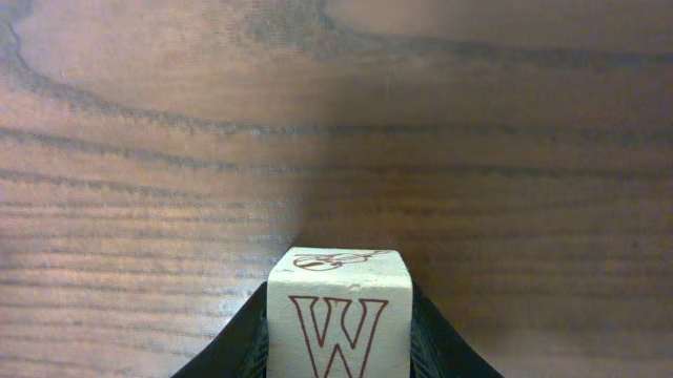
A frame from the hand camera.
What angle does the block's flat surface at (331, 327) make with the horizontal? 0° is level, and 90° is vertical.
7 degrees
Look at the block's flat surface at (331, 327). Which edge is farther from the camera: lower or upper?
Lower
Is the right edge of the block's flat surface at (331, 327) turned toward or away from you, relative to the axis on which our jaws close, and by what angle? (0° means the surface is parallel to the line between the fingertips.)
Toward by 2 degrees
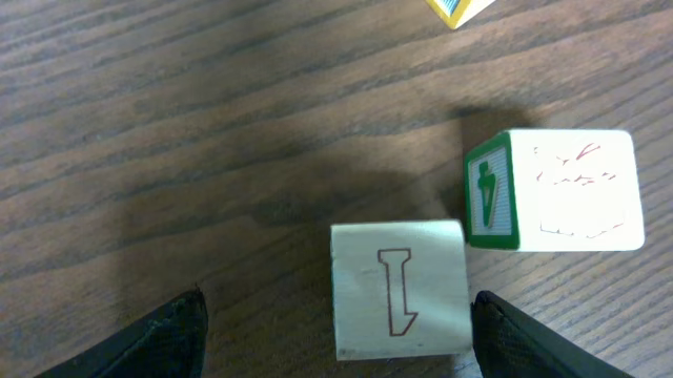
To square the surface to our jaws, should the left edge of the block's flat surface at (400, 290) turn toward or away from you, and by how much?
Turn it away from me by 1 degree
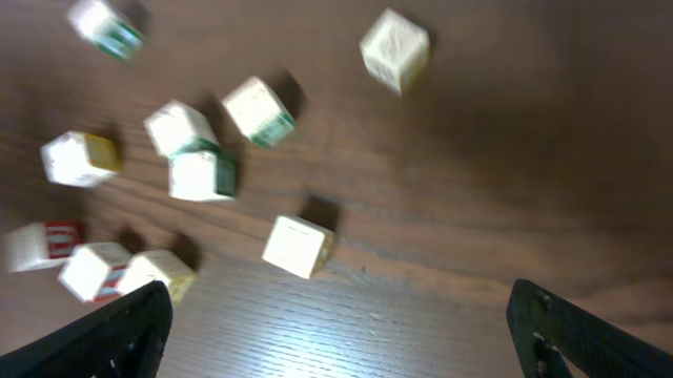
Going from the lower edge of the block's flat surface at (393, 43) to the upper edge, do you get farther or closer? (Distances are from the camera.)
Farther
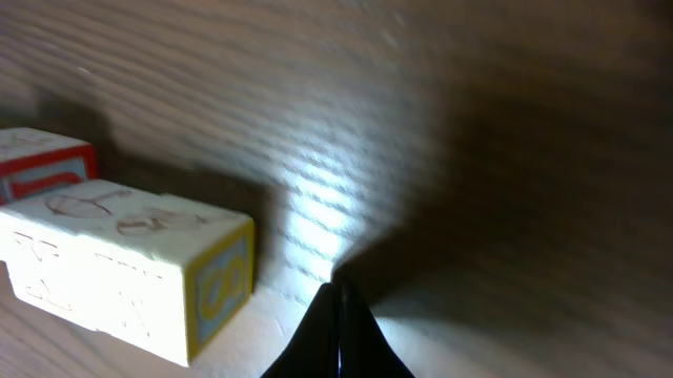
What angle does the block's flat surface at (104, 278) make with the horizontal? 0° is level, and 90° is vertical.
2 degrees
